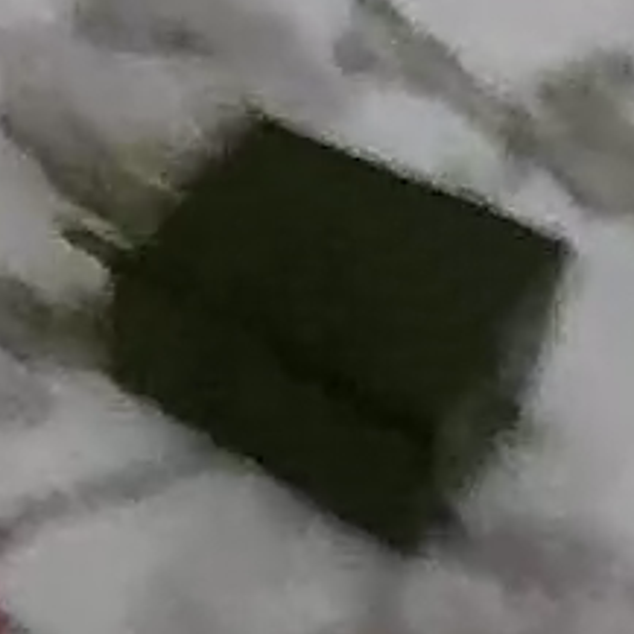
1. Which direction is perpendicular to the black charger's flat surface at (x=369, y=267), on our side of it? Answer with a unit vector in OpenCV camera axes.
x=0.06, y=-0.65, z=-0.76
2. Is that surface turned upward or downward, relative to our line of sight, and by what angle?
up by 42 deg
